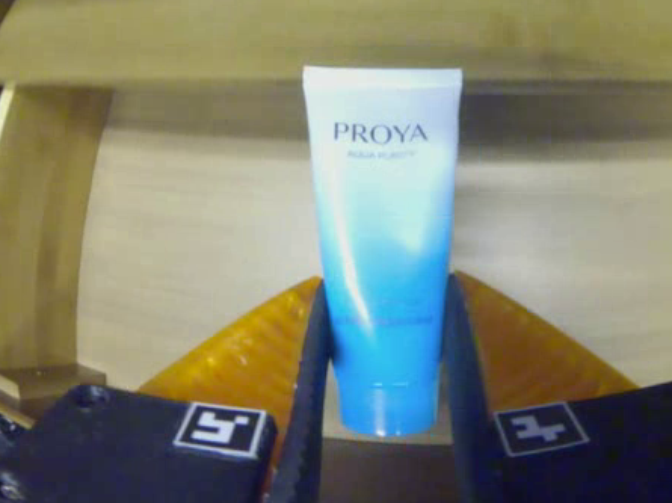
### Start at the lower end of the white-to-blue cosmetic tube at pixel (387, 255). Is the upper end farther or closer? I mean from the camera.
Closer

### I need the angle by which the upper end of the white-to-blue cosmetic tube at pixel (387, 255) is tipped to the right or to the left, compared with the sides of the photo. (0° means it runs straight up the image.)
0°

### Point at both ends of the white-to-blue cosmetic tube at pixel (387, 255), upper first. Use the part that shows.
(389, 67) and (386, 437)

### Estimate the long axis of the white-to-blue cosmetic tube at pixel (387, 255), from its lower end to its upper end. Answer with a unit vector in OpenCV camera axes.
(-0.02, -0.92, -0.39)

